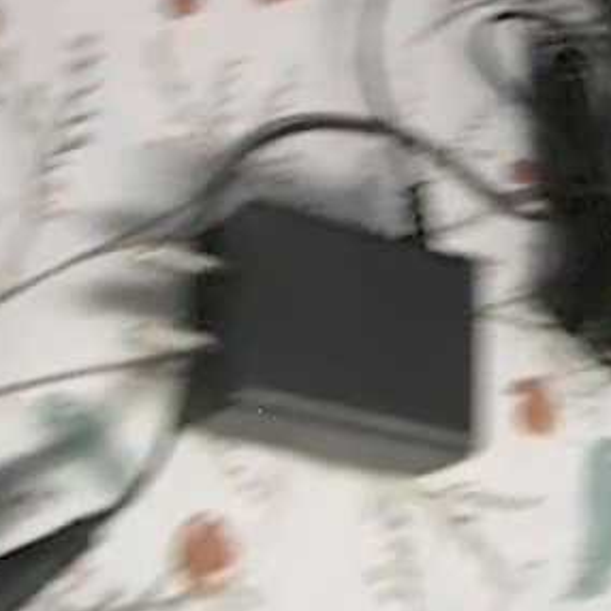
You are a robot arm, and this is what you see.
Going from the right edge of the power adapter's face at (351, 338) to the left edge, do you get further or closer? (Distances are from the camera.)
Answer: Closer
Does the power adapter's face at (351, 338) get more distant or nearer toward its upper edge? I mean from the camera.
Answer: More distant
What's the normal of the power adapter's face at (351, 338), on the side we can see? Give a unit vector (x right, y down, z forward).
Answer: (0.45, -0.24, -0.86)
